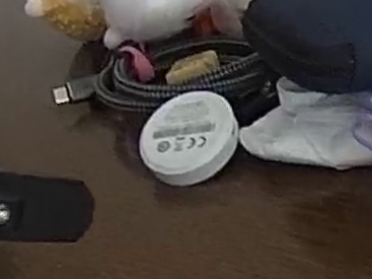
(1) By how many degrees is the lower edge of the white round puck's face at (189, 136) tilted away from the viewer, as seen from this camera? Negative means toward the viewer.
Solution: -39
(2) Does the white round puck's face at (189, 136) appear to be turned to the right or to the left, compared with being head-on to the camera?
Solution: Left
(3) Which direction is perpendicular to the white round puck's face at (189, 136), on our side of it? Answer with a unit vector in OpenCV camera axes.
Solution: (-0.36, -0.59, -0.72)
